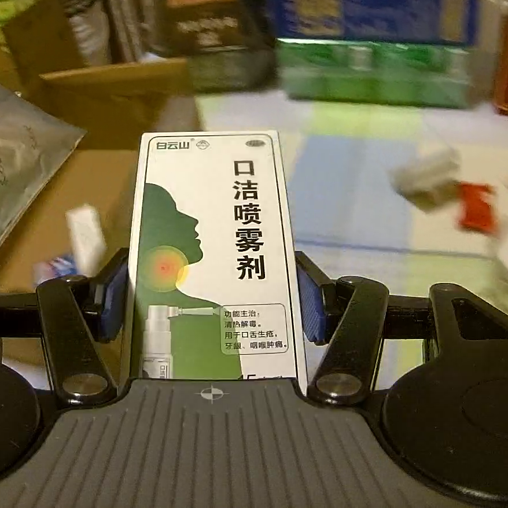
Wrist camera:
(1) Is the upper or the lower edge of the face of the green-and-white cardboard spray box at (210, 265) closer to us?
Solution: Lower
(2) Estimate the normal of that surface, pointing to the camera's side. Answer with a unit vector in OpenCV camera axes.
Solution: [0.04, -0.44, -0.90]
